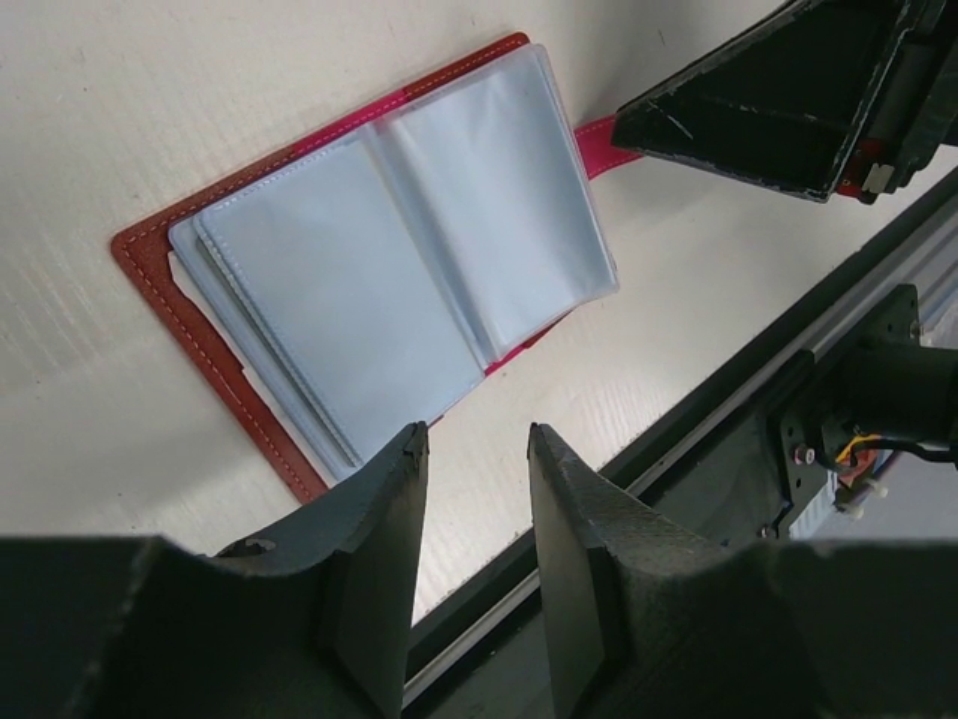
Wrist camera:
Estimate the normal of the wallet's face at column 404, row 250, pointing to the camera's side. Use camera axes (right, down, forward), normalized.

x=0.55, y=0.15, z=-0.82

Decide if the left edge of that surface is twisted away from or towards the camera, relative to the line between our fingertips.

Towards.

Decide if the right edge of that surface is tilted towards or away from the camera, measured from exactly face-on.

Away.

